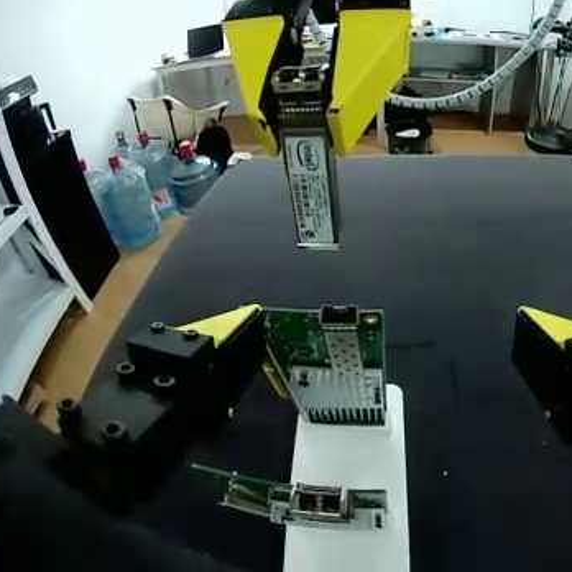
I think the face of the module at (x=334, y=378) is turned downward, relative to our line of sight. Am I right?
Yes.
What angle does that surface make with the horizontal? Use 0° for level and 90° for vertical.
87 degrees.
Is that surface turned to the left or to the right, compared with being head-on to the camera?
Left.
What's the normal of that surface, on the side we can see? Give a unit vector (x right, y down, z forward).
x=-0.20, y=0.70, z=-0.68
